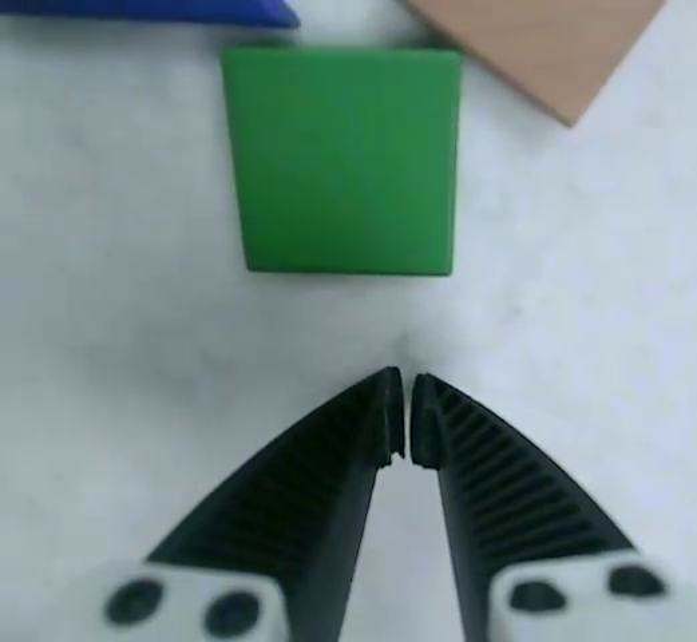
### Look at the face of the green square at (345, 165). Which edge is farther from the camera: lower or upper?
the lower edge

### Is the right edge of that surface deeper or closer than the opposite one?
closer

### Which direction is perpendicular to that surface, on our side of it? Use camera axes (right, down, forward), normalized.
(-0.17, 0.38, -0.91)

